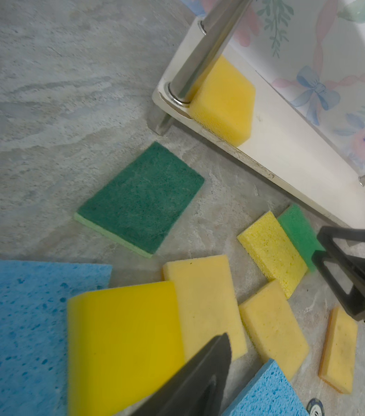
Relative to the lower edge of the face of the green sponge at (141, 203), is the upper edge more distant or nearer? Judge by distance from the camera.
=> more distant
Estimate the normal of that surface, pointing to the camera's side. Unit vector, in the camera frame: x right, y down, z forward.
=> x=0.41, y=-0.38, z=-0.83
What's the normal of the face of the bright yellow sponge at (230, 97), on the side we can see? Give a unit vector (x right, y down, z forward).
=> x=0.44, y=-0.37, z=-0.82
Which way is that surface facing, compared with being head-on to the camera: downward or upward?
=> up
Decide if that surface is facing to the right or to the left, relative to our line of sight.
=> right
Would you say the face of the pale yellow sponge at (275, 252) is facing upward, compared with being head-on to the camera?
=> yep
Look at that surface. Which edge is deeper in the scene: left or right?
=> right
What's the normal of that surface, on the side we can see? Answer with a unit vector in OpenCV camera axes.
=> x=0.39, y=-0.37, z=-0.84
